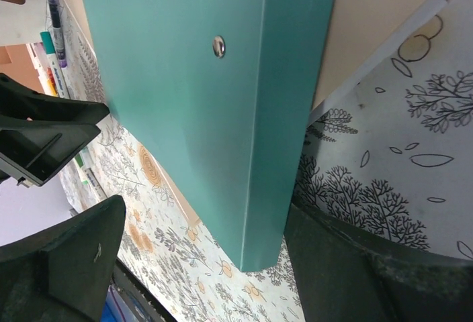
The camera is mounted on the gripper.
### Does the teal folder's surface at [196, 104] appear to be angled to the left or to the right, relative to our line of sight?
Left.

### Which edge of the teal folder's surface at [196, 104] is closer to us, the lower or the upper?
Upper.

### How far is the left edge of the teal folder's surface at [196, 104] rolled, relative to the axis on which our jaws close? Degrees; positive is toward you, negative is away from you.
-59

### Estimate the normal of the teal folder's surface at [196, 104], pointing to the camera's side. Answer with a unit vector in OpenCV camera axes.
[-0.81, 0.31, -0.51]

